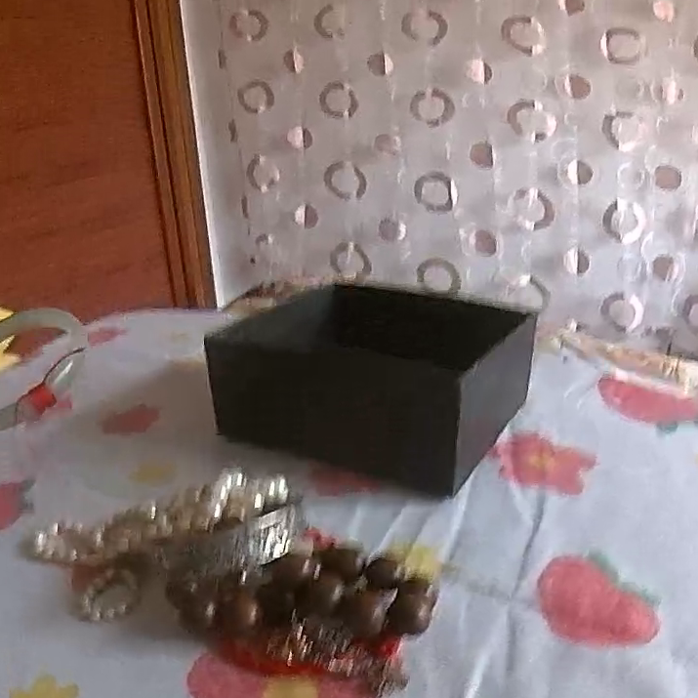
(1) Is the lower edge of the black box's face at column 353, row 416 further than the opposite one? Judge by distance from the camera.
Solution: yes
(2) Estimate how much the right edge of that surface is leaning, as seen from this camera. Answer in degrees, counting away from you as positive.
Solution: -32
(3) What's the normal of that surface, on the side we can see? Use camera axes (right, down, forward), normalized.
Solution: x=-0.48, y=0.32, z=-0.82
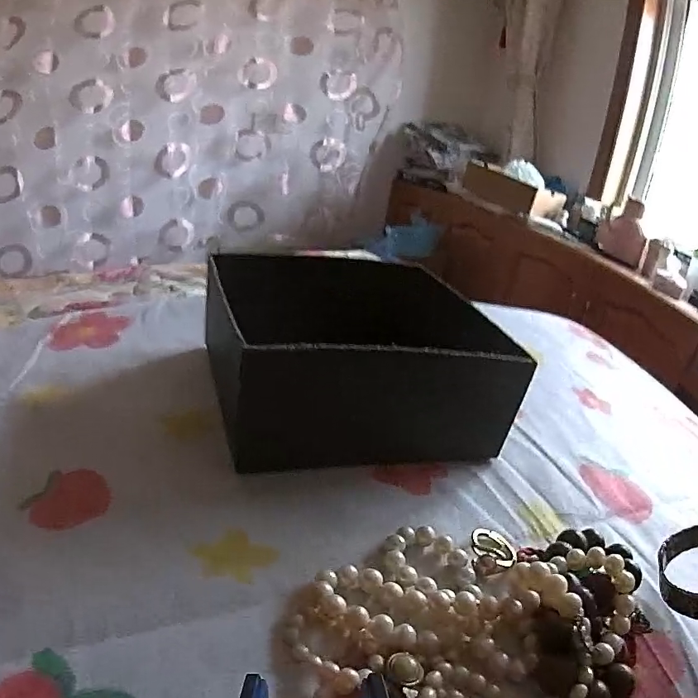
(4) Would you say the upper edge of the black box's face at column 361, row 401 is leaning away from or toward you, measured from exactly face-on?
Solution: toward me
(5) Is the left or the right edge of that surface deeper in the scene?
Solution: the right edge
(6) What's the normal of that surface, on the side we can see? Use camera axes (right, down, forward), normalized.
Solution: x=0.31, y=0.47, z=-0.83
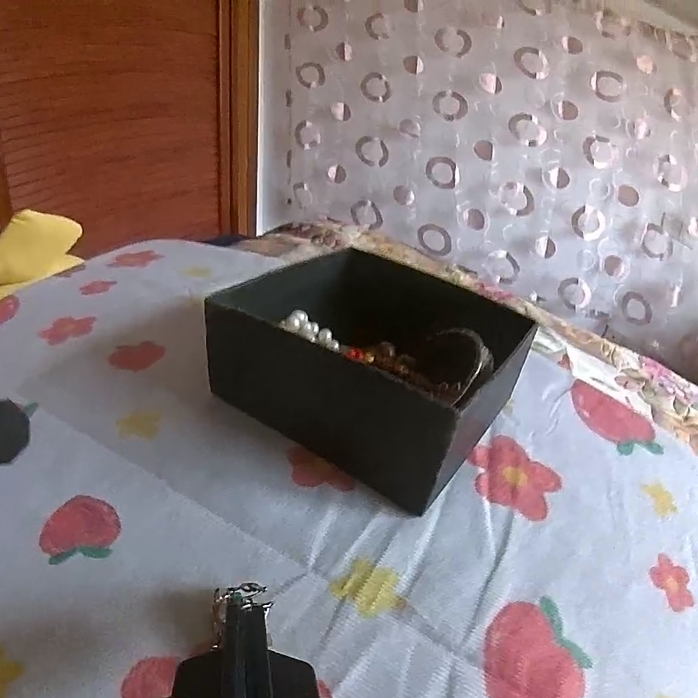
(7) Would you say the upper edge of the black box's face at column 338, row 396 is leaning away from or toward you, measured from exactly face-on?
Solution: toward me
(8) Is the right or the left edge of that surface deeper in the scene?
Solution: the left edge
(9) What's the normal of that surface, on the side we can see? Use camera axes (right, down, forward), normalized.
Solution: x=-0.55, y=0.36, z=-0.76
